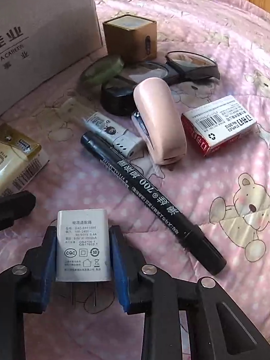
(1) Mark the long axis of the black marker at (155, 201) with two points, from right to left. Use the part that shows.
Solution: (220, 270) and (83, 134)
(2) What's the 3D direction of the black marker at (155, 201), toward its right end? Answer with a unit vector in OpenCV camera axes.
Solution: [0.71, 0.66, -0.24]
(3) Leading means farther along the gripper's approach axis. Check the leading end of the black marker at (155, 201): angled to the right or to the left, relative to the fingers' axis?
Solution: to the left
